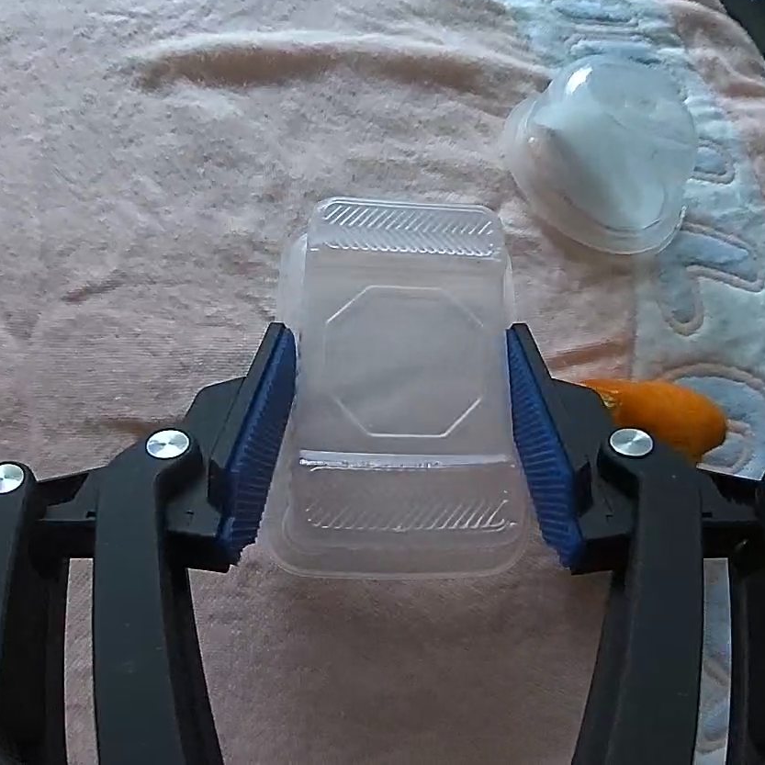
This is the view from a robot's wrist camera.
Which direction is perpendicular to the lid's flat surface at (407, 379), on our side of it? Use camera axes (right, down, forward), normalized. (0.12, -0.25, -0.96)
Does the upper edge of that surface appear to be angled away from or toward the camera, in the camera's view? Away
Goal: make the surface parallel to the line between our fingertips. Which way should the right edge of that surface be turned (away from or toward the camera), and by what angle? Turn it 7° toward the camera
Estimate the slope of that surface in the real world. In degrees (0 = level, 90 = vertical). 0°
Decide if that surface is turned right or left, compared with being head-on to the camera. Right
